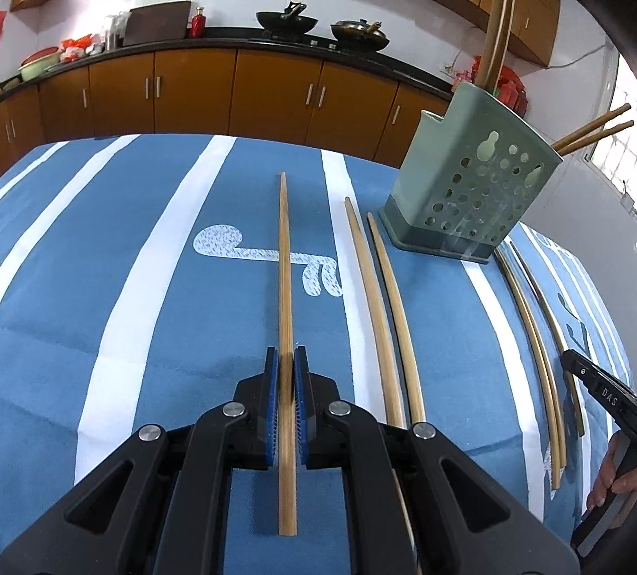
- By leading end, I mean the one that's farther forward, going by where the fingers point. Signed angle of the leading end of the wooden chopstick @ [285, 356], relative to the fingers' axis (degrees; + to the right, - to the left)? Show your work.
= Ends: upper [283, 172]; lower [288, 536]
Axis, lower to upper (right, down, forward): [-0.09, -0.78, 0.62]
Fingers: [-0.12, -0.27, 0.96]
Result: -1
